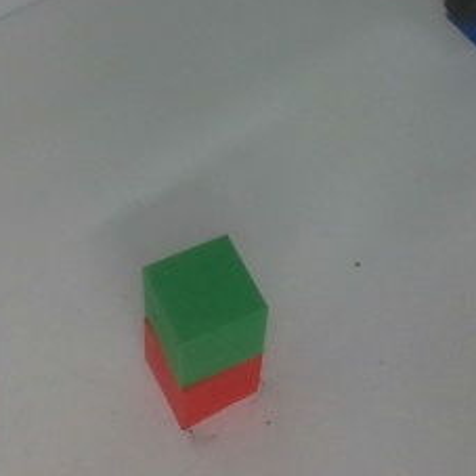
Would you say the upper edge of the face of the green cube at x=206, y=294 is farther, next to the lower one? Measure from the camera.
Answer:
Yes
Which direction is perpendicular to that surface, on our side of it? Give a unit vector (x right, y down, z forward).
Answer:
x=0.02, y=-0.50, z=-0.87
